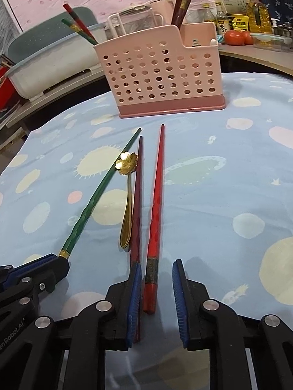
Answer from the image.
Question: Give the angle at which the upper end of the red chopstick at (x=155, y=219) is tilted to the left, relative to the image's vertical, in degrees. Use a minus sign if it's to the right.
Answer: -4

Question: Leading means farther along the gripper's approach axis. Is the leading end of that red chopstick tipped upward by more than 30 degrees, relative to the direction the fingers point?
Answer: Yep

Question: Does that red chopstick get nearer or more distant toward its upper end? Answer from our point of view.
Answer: More distant

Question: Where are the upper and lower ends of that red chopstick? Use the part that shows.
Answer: (x=163, y=124) and (x=148, y=314)

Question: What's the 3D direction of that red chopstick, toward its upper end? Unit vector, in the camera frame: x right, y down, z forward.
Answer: x=0.09, y=-0.72, z=0.69

